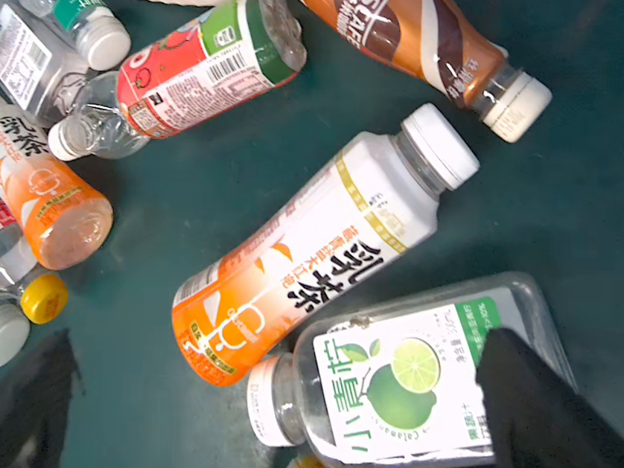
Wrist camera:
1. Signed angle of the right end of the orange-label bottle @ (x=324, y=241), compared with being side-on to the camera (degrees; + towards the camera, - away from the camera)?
22
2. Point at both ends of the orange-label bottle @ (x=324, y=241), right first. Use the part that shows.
(x=456, y=130) and (x=185, y=359)
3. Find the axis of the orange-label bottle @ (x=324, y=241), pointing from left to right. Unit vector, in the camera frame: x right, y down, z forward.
[0.74, -0.58, -0.34]
